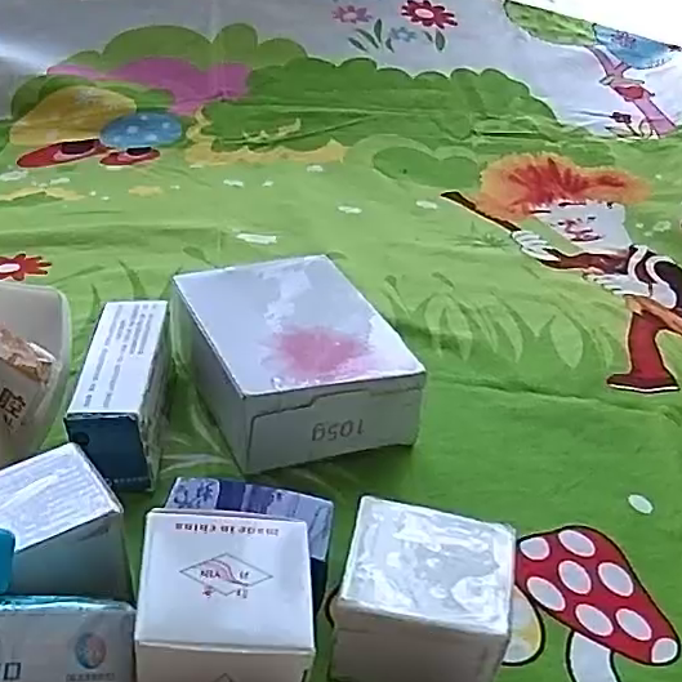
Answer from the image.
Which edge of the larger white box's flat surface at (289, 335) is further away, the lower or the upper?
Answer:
upper
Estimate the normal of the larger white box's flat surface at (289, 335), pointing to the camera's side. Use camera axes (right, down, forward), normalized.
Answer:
(0.11, -0.84, -0.53)
